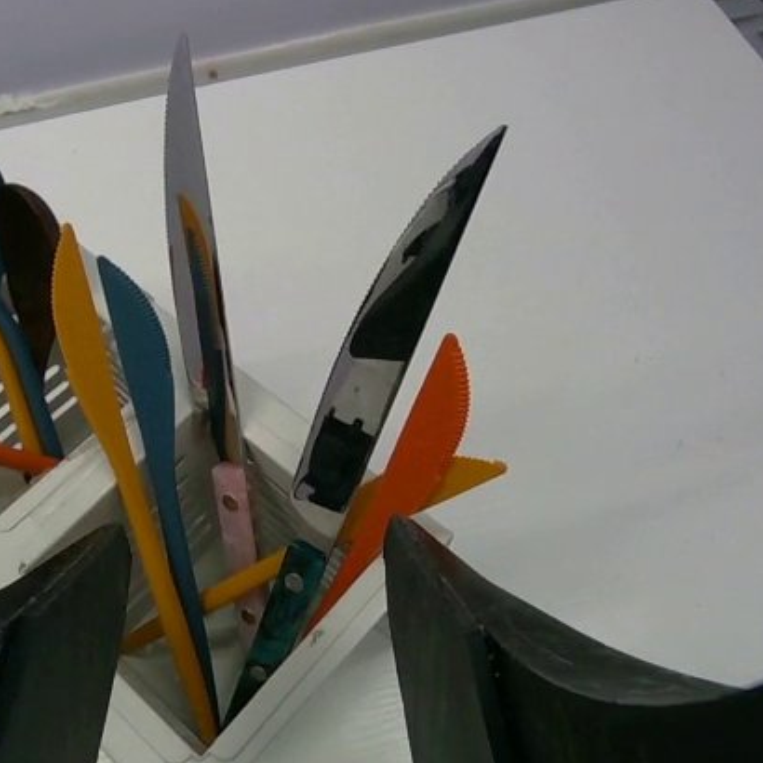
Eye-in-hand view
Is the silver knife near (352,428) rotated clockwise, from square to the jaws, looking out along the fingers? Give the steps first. Ends: upper (474,116); lower (234,726)
Axis, lower to upper (right, down, forward): (0.33, -0.83, -0.46)
Fingers: (-0.10, -0.71, 0.70)
Result: yes
